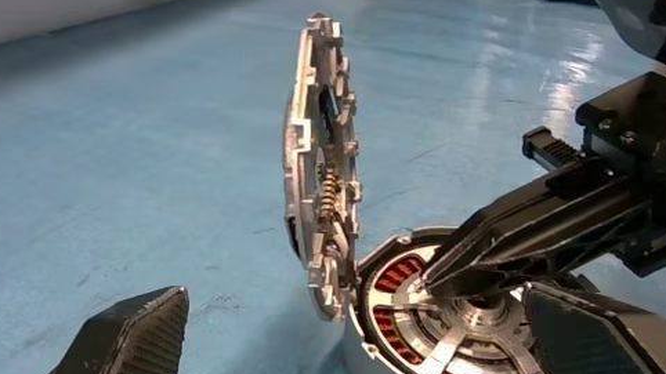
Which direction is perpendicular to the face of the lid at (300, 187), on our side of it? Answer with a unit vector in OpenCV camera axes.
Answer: [0.98, -0.05, -0.18]
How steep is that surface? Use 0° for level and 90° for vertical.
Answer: 79 degrees
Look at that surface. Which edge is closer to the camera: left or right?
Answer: Left
